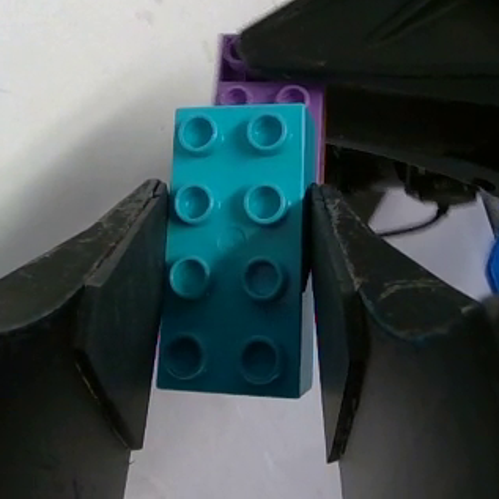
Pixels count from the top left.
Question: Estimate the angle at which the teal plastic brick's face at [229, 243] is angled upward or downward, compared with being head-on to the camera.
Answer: upward by 7°

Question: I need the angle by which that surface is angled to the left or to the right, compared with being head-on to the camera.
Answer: to the left by 12°

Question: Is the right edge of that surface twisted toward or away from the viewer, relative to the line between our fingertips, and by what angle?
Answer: toward the viewer by 8°

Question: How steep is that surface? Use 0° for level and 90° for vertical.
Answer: 60°

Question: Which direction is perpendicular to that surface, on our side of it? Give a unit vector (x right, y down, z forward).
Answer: (-0.17, -0.12, -0.98)

